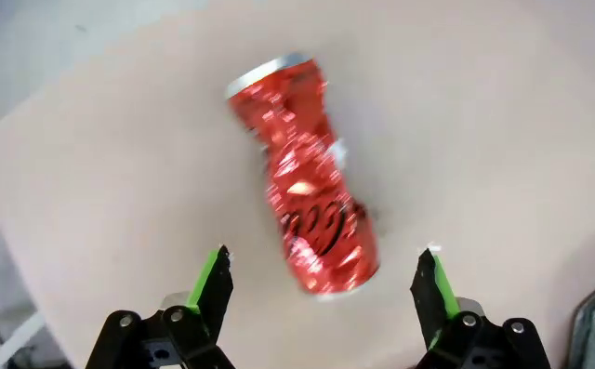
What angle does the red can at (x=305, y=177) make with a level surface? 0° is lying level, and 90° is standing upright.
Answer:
0 degrees.
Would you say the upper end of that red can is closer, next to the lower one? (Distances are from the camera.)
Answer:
Yes.
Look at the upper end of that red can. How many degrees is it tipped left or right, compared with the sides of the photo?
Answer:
18 degrees left.
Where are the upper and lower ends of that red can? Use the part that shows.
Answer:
(x=267, y=61) and (x=342, y=292)
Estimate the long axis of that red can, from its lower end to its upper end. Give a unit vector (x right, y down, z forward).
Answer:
(-0.31, -0.93, -0.19)
